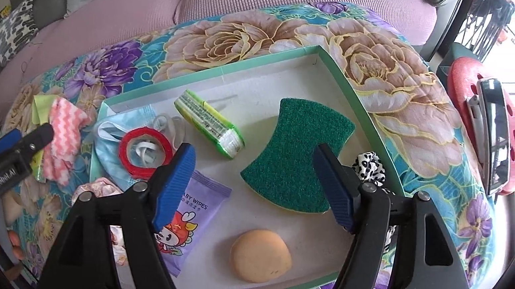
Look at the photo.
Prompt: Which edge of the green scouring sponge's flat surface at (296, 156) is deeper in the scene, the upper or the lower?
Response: the upper edge

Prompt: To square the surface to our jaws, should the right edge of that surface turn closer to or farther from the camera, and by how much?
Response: turn it farther from the camera by 5°

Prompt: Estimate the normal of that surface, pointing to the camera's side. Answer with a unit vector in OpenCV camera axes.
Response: x=-0.07, y=-0.36, z=-0.93

